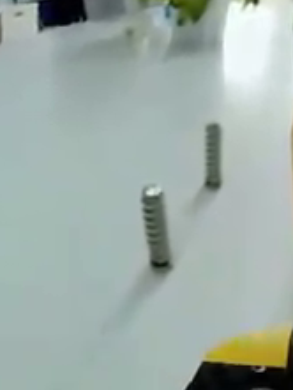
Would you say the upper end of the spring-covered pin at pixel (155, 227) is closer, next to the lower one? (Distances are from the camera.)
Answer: yes
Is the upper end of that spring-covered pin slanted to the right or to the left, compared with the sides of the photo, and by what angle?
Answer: to the left by 8 deg
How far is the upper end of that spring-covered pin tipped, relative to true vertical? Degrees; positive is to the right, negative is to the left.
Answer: 1
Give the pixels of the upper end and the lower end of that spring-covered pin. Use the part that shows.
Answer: (150, 186) and (162, 268)
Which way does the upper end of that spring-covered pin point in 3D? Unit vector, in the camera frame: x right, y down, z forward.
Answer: x=-0.10, y=-0.84, z=-0.54
